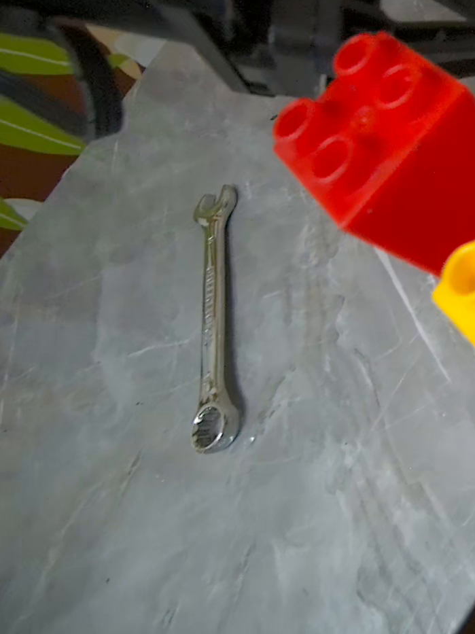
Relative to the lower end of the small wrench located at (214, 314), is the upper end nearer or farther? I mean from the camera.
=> Farther.
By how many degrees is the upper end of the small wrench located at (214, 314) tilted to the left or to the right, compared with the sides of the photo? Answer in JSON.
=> {"direction": "none", "degrees": 0}
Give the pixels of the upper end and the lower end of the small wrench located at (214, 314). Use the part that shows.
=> (215, 184) and (214, 451)
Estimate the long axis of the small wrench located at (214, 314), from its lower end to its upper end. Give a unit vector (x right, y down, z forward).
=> [-0.06, -0.78, 0.62]
